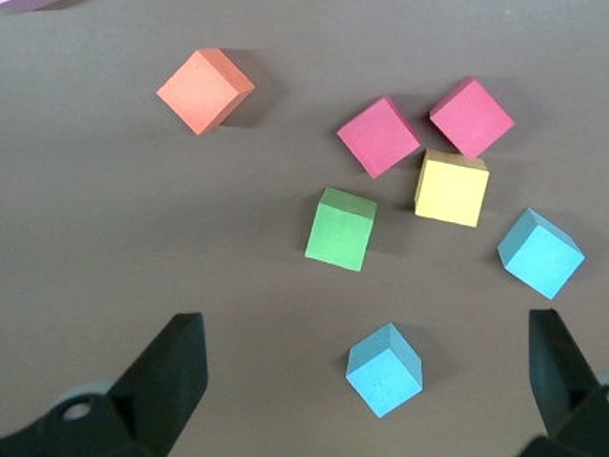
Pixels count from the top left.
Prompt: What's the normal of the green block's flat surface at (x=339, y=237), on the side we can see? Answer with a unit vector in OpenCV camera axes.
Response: (-0.18, 0.31, -0.93)

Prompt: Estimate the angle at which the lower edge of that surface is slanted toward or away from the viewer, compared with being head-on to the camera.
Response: away by 19 degrees

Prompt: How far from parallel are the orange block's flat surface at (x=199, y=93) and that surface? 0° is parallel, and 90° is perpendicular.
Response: 3 degrees

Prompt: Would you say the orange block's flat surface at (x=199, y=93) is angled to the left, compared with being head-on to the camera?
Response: yes

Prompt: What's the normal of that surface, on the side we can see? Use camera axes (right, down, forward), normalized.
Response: (-0.22, 0.34, -0.91)

